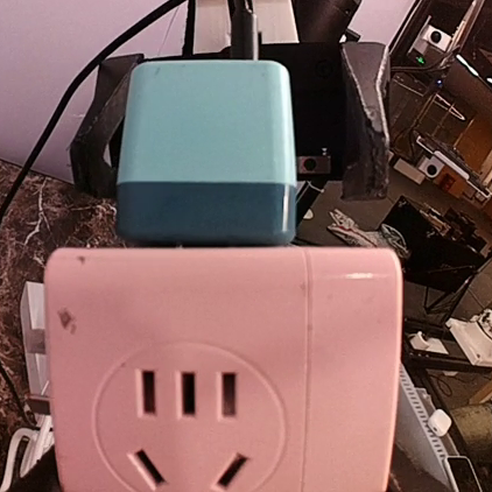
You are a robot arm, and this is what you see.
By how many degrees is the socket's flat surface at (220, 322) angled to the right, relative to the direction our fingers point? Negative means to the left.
-1

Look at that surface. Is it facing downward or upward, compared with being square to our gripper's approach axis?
Up.

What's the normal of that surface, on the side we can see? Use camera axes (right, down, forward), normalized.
(0.04, -0.05, -1.00)

